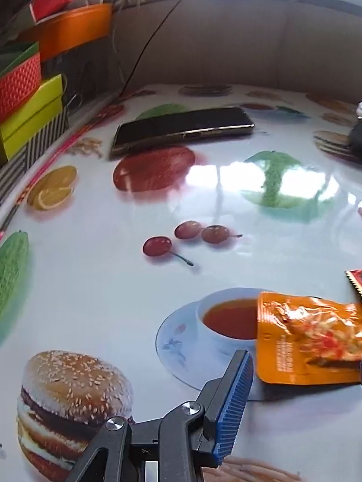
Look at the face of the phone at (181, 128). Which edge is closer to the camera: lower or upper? the lower edge
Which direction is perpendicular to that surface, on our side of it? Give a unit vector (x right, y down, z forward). [-0.14, -0.64, -0.76]
